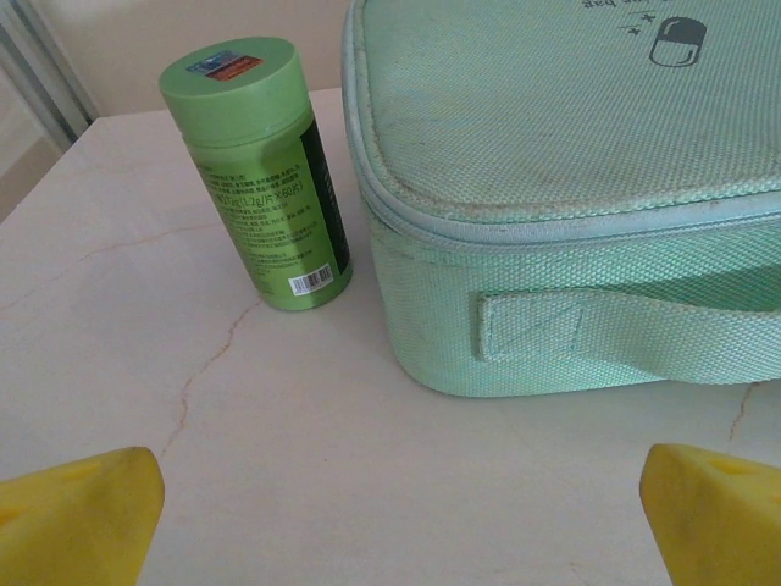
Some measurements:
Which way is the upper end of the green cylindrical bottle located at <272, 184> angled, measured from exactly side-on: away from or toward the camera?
toward
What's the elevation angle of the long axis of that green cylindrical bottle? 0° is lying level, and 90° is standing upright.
88°
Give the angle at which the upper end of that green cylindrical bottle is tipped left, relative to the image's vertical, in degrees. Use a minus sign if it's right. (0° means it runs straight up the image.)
20
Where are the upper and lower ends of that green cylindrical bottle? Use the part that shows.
<221, 43> and <316, 306>
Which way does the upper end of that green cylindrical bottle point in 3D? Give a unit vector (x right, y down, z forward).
x=-0.14, y=-0.70, z=-0.70
